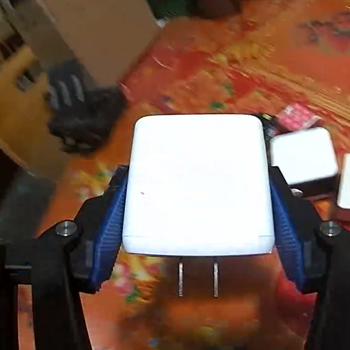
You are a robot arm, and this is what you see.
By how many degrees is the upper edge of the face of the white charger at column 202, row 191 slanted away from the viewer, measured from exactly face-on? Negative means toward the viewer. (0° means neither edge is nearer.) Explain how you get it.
Normal (right, down, forward): (-0.11, -0.39, -0.91)
Result: 20

